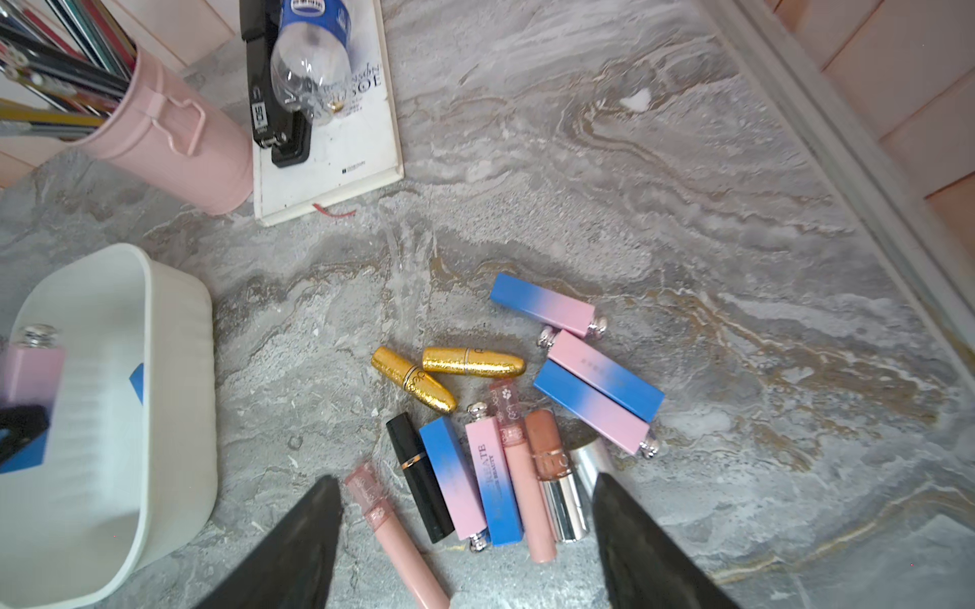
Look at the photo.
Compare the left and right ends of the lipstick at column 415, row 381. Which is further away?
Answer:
the left end
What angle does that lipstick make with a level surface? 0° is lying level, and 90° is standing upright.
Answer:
1°
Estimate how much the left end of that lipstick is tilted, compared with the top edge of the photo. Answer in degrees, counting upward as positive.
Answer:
36
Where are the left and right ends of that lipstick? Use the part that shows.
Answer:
column 375, row 351 and column 455, row 410
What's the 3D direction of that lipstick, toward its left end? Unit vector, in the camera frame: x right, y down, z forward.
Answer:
(-0.84, -0.46, 0.27)
